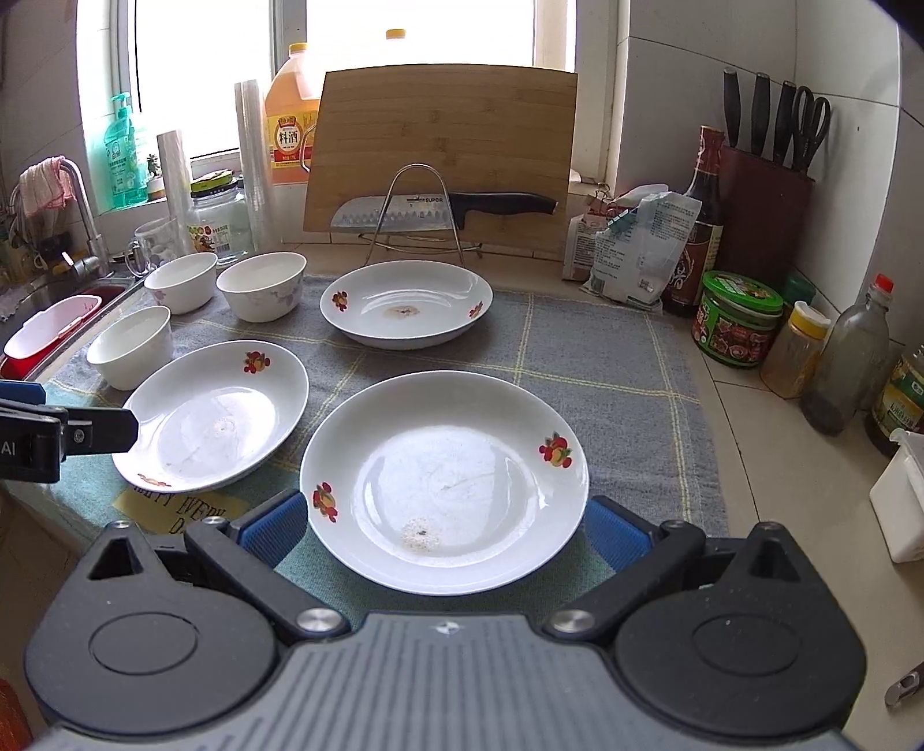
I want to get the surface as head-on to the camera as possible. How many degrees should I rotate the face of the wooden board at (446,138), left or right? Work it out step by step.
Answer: Normal (right, down, forward): (-0.18, 0.24, -0.95)
Result: turn it right by 13 deg
